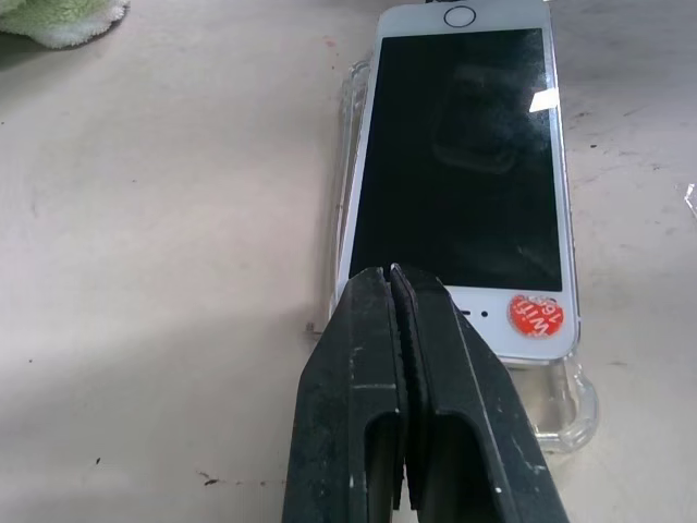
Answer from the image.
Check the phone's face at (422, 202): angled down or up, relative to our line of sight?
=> Up.
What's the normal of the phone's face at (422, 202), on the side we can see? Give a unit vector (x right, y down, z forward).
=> [-0.21, -0.46, -0.86]
